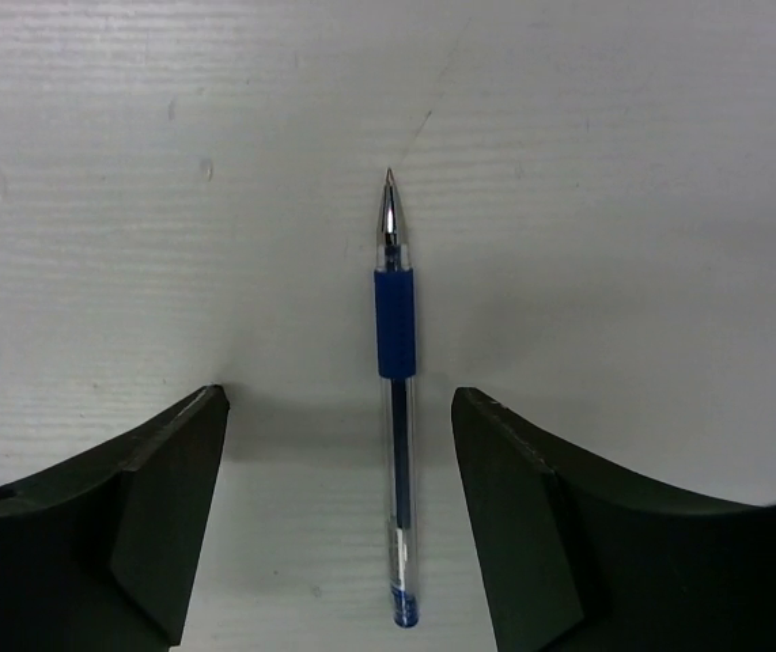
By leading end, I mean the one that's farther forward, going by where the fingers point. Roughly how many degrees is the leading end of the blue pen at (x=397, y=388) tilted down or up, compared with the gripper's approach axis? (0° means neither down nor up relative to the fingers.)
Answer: up by 58°
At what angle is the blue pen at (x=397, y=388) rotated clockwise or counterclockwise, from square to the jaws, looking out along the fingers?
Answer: counterclockwise by 4°
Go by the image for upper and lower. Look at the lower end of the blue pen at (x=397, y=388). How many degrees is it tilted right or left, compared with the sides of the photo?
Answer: right by 2°
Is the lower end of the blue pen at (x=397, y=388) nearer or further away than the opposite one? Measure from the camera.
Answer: further away
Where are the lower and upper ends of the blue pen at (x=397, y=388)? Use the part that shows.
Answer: (x=405, y=626) and (x=389, y=170)
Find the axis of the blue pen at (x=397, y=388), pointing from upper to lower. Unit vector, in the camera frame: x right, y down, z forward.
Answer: (0.04, 0.95, 0.30)
